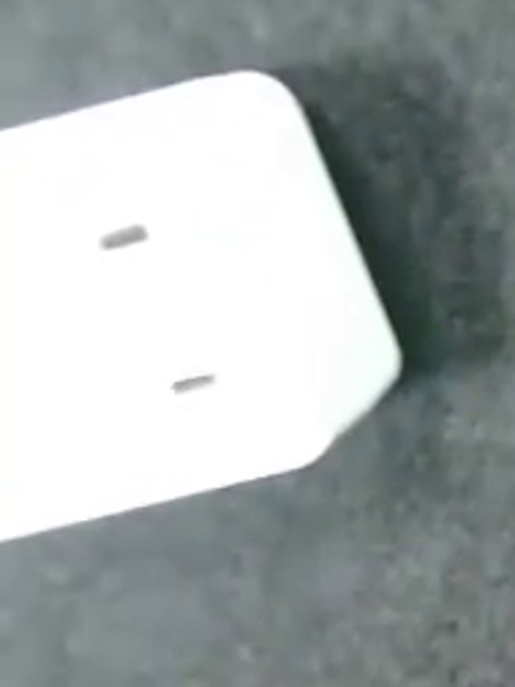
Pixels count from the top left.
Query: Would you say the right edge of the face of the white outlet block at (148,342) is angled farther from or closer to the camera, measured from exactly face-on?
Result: closer
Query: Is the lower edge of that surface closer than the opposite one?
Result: no
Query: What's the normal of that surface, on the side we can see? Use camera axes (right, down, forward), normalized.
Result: x=-0.37, y=0.16, z=-0.92
